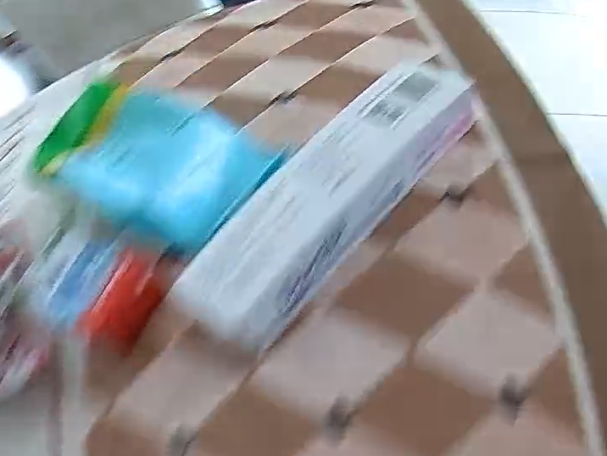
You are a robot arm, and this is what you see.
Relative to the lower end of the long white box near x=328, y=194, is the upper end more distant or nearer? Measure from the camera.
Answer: more distant
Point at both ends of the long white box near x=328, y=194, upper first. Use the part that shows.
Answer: x=452, y=68 and x=211, y=333
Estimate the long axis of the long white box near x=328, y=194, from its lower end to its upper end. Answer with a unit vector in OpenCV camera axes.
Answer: [0.59, -0.72, 0.37]
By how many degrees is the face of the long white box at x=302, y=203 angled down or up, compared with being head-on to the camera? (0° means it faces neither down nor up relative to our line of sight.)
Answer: 40° up
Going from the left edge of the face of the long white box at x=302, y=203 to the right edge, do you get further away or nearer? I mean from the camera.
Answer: nearer
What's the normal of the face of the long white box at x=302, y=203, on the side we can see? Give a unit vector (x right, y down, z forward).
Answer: [-0.23, -0.60, -0.77]
